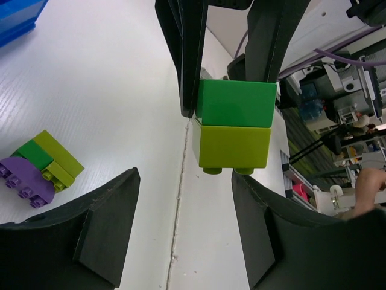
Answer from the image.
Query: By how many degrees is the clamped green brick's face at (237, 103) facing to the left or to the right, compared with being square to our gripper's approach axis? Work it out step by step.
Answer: Normal (right, down, forward): [0.09, 0.22, -0.97]
Fingers: [0.00, -0.76, 0.65]
Result: Right by 7 degrees
